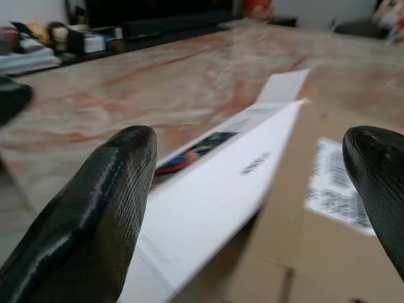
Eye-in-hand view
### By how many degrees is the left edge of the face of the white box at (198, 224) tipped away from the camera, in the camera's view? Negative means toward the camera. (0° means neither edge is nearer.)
-4

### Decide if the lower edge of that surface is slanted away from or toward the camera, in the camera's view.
Toward the camera.

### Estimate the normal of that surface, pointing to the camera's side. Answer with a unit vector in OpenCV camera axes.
[0.06, -0.83, -0.56]

